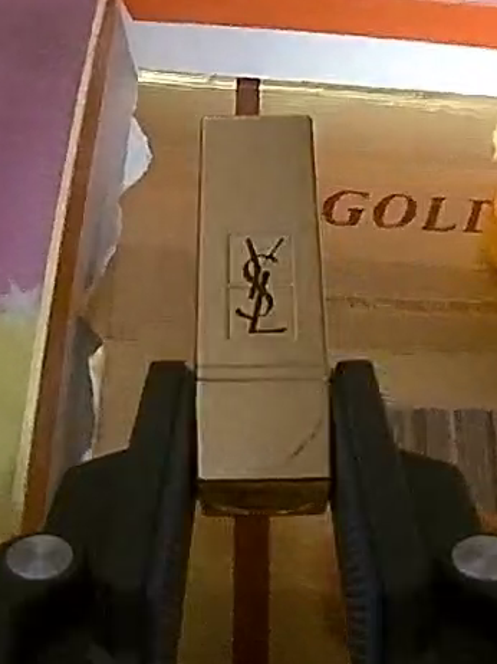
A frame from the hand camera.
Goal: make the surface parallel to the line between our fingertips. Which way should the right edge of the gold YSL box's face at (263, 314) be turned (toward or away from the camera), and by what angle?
Turn it away from the camera by 1 deg
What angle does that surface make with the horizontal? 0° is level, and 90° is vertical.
9 deg
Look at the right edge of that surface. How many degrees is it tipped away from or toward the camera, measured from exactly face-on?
0 deg
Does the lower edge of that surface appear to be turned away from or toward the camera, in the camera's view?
Toward
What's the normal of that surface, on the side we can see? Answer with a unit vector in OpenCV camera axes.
[-0.02, -0.43, -0.90]
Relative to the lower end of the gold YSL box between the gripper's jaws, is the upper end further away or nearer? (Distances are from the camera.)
Further away
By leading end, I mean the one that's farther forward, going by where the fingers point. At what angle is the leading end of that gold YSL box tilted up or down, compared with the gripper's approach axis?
Up by 38 deg
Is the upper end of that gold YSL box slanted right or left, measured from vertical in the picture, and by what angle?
0 deg
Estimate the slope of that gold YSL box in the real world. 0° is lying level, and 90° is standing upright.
6 deg
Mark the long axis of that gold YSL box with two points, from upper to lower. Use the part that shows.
(263, 115) and (262, 514)
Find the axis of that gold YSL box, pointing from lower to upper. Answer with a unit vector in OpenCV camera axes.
[0.01, -0.91, 0.42]
